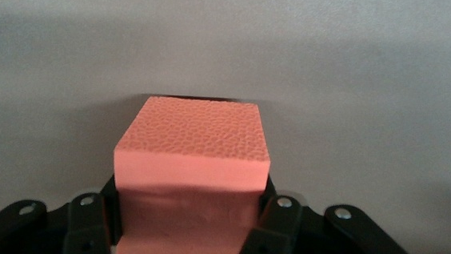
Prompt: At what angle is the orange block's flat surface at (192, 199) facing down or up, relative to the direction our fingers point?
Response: down by 10 deg

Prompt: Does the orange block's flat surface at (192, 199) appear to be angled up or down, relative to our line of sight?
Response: down

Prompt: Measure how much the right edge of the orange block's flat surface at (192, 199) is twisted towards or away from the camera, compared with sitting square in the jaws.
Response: towards by 1 deg

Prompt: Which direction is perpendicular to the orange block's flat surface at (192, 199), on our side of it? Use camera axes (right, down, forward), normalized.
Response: x=0.02, y=0.44, z=-0.90

